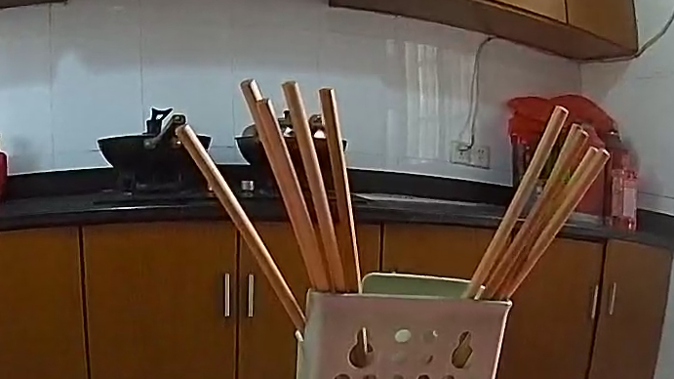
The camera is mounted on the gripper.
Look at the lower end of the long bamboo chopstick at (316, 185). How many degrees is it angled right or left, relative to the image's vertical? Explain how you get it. Ends: lower (339, 291); upper (289, 81)
Result: Right by 13 deg
